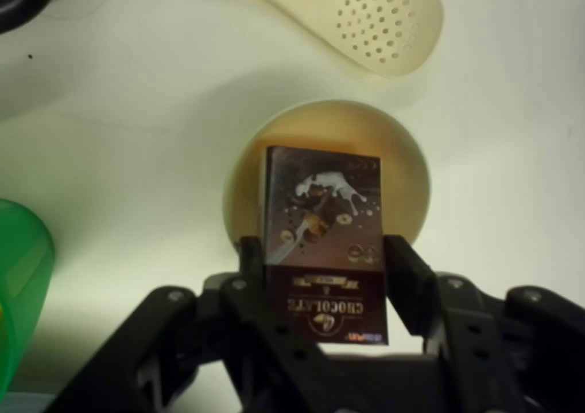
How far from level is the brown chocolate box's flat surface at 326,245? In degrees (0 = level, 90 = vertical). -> 27 deg
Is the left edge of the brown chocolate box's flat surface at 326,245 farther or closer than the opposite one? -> closer
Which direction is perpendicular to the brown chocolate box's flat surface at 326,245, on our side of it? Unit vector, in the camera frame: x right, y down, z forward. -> x=0.25, y=-0.21, z=-0.95
